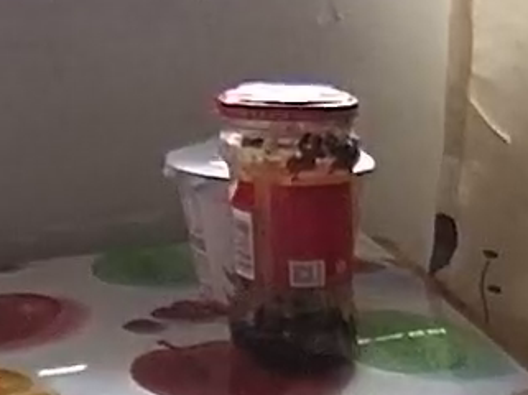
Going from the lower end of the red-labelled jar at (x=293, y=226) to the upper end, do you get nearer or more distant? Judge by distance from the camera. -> Nearer.
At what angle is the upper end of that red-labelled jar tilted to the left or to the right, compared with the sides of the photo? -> 1 degree to the right.
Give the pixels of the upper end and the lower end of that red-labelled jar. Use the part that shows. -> (x=294, y=83) and (x=289, y=370)
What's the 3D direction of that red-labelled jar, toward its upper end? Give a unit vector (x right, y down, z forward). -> (0.02, -0.97, -0.23)
